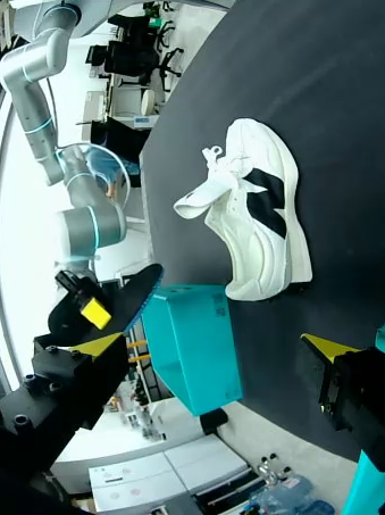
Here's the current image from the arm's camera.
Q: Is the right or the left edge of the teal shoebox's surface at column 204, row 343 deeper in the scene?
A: The right edge.
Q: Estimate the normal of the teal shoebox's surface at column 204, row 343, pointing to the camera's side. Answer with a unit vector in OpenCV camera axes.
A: x=0.40, y=-0.11, z=-0.91
